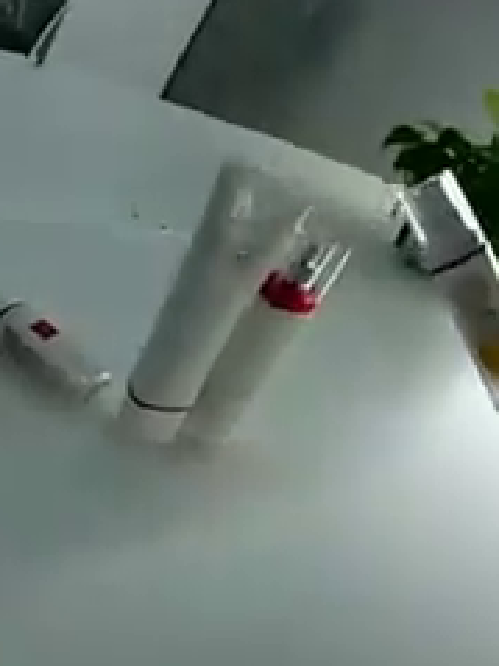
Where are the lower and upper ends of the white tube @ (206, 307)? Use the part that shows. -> (137, 435) and (278, 180)
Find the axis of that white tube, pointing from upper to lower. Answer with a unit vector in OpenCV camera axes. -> [-0.47, 0.78, 0.42]
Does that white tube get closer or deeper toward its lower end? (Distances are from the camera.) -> Deeper.
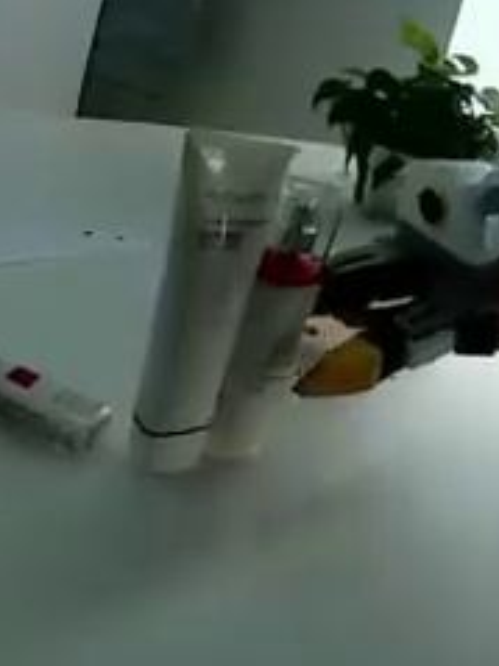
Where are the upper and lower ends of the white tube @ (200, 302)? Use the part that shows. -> (243, 133) and (159, 471)
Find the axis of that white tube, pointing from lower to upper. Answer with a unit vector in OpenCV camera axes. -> [0.25, -0.87, -0.42]
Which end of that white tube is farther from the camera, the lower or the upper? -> The lower end.
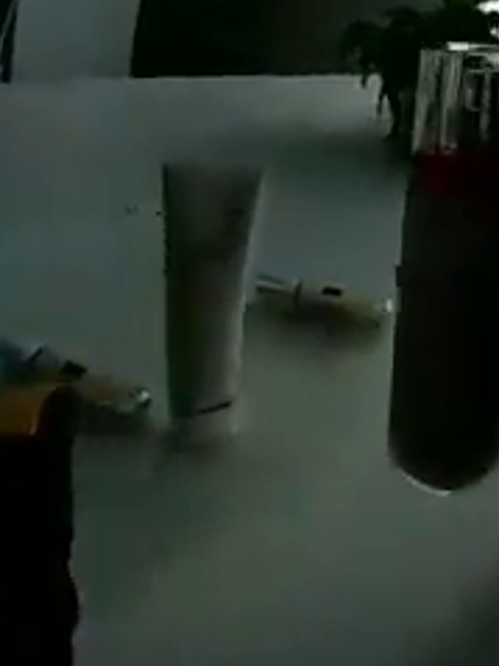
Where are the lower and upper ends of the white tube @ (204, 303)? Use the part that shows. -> (200, 445) and (217, 161)
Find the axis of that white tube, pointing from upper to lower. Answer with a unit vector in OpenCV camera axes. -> [-0.09, 0.83, 0.55]
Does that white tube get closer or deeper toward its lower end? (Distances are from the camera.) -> Deeper.
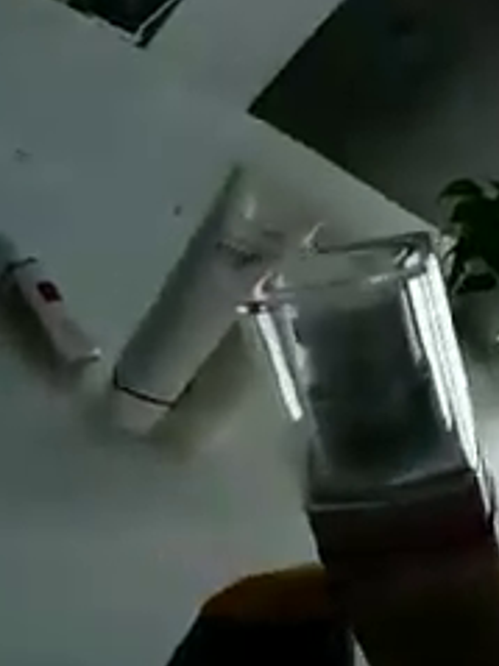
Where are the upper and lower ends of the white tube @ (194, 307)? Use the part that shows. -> (273, 192) and (123, 426)
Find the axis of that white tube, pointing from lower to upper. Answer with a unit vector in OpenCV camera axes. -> [0.53, -0.72, -0.45]
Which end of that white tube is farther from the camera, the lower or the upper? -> The lower end.
